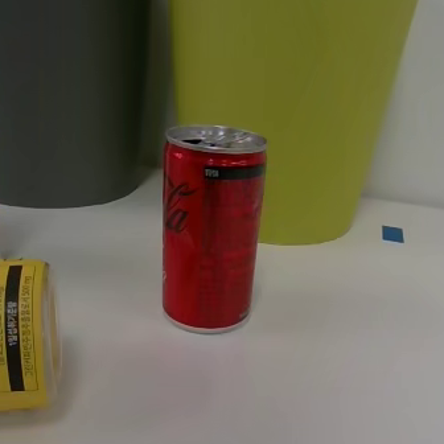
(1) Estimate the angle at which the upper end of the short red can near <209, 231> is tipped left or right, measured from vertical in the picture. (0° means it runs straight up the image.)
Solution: 0°
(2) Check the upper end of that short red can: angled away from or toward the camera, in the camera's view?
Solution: Toward
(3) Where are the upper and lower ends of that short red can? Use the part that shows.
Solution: <209, 126> and <210, 331>
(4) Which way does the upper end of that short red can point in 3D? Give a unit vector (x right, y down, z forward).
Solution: x=0.01, y=-0.92, z=-0.39
